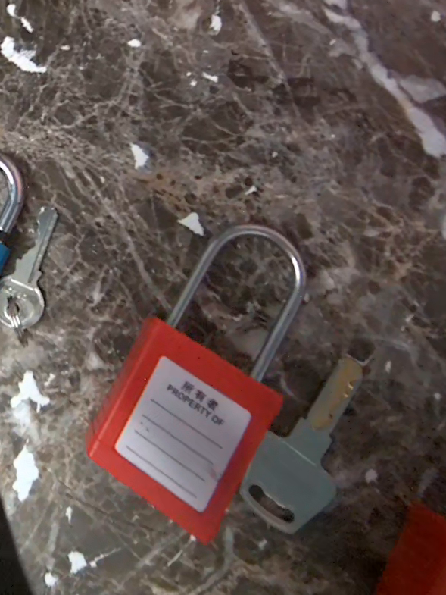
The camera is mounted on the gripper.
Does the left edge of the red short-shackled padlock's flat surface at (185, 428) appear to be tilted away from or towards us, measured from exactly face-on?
towards
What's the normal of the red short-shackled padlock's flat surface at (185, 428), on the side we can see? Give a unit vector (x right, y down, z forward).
x=0.24, y=0.02, z=-0.97
